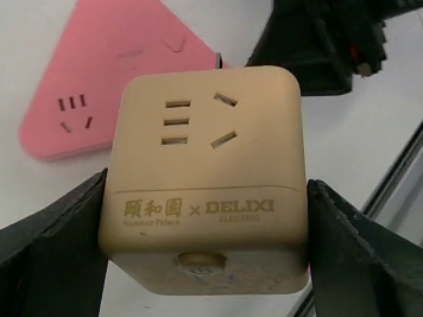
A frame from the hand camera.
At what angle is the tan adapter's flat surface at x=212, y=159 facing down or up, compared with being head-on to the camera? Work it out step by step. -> Normal (right, down, forward): (-0.16, -0.50, -0.85)
Result: 30° up.
